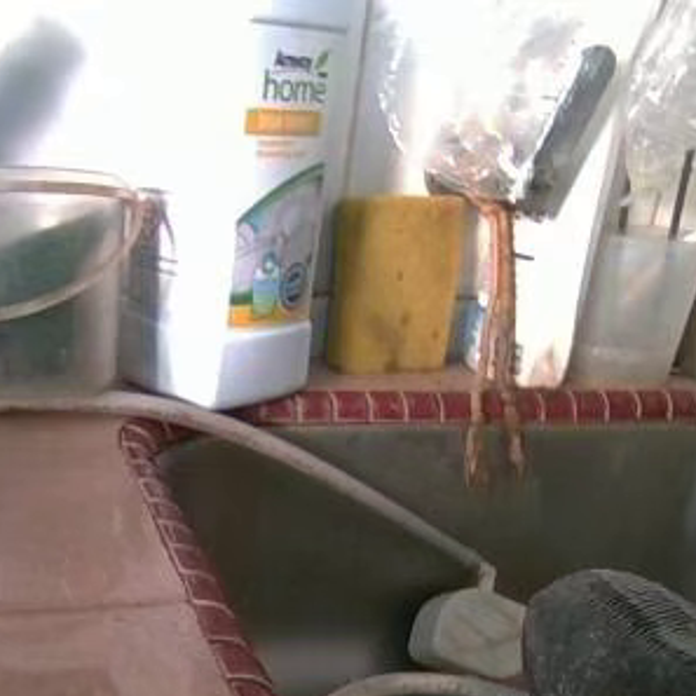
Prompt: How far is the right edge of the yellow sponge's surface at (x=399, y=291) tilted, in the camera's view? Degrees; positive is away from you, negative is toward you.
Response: 21

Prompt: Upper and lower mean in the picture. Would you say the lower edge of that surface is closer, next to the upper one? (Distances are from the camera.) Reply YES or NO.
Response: NO

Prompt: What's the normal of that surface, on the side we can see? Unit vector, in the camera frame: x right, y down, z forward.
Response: [0.31, 0.21, -0.93]

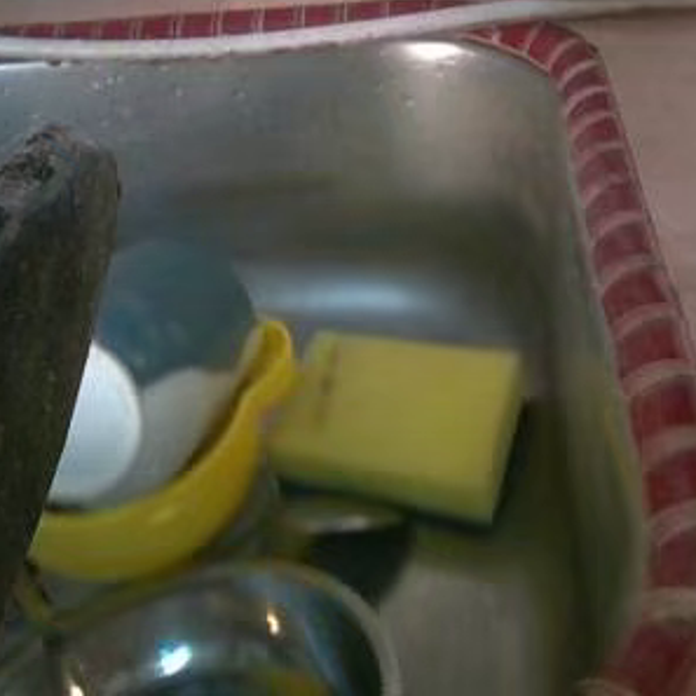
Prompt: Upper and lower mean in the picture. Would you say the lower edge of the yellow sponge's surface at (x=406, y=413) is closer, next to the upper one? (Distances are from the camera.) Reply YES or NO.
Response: YES

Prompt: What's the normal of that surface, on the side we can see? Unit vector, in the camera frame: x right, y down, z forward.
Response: [-0.15, -0.65, -0.75]

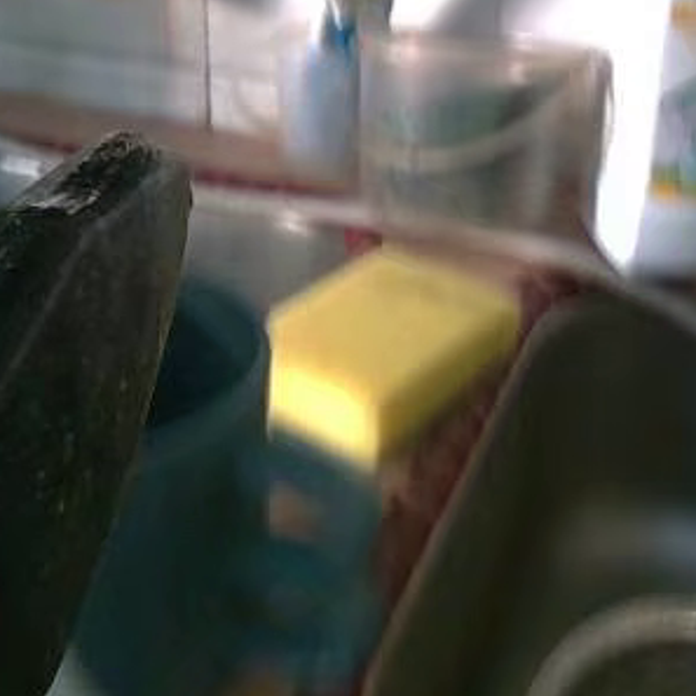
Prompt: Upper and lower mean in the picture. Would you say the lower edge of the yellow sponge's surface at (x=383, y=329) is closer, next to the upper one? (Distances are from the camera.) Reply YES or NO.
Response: YES

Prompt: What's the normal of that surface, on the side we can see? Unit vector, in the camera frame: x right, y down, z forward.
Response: [-0.04, -0.83, -0.56]

